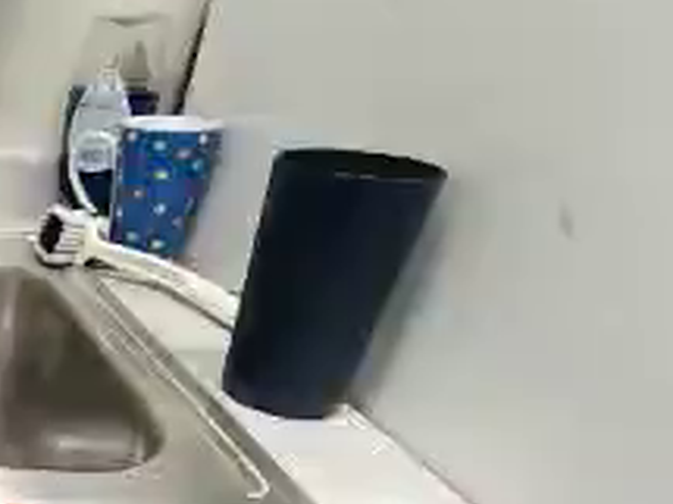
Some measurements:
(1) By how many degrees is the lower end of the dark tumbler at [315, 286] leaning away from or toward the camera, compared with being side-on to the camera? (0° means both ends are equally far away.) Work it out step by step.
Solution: Ends: lower [265, 409]; upper [367, 152]
Axis, upper to lower (right, down, forward): x=-0.26, y=0.91, z=0.32
Result: away by 21 deg
